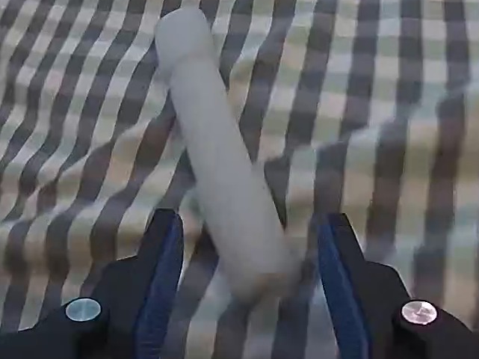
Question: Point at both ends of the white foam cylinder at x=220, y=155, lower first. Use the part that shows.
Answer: x=268, y=299 and x=175, y=9

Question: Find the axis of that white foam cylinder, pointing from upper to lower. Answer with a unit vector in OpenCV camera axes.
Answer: (0.28, 0.83, -0.47)

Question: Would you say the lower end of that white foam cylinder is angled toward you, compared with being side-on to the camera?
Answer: Yes.

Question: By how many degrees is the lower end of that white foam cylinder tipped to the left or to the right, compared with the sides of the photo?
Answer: To the right by 18°.

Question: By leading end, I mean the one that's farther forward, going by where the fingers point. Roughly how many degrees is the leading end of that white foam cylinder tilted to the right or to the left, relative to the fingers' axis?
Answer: To the left by 21°.

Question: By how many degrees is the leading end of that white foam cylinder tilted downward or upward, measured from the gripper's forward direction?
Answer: Upward by 37°.

